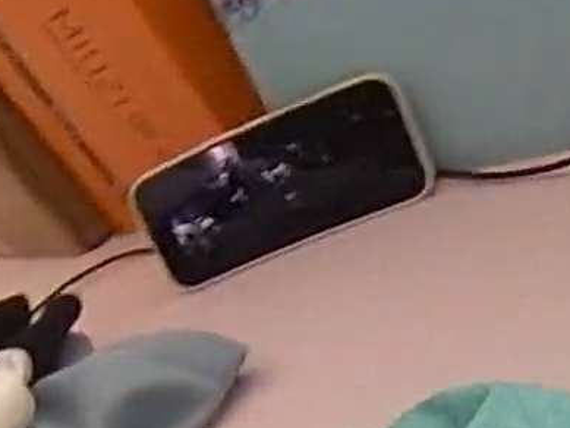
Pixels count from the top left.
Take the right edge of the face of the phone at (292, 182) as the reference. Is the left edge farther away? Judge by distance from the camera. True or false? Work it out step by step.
Normal (right, down, forward): [-0.31, 0.27, -0.91]
Result: True.
